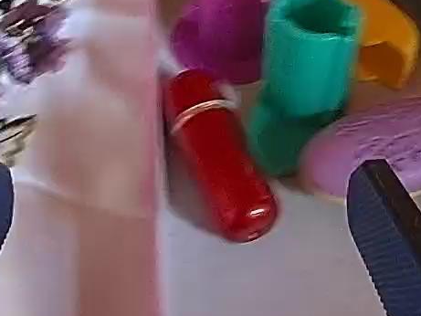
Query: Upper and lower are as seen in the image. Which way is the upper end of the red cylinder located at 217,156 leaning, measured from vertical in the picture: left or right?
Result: Left.
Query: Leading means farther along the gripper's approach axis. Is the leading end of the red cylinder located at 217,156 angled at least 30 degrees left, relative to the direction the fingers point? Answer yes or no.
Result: No.
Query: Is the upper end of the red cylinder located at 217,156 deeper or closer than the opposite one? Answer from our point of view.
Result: Deeper.
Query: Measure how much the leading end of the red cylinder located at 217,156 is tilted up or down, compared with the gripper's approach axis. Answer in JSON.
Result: {"direction": "up", "degrees": 28}
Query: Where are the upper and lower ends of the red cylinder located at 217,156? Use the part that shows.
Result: 179,72 and 255,239
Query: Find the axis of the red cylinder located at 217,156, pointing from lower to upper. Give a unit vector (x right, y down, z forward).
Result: x=-0.36, y=-0.80, z=0.48
